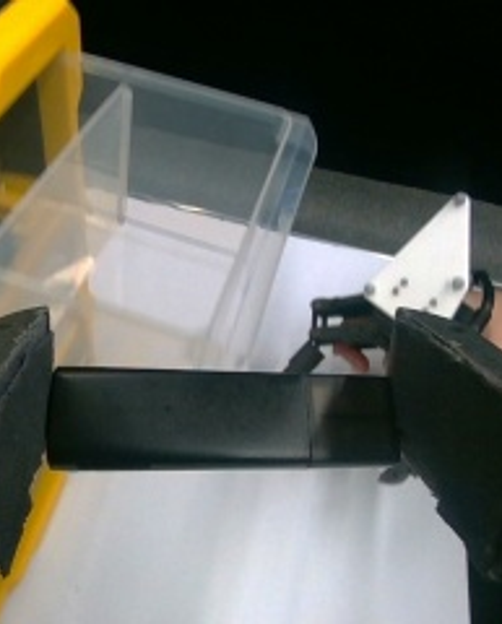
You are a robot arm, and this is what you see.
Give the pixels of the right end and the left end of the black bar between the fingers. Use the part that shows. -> (397, 425) and (49, 417)
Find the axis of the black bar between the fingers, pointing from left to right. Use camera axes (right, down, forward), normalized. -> x=0.99, y=0.02, z=0.14
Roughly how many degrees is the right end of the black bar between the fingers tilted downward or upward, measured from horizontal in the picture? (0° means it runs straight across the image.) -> Downward by 1 degree.
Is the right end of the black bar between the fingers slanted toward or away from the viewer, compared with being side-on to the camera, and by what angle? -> Away from the viewer by 6 degrees.
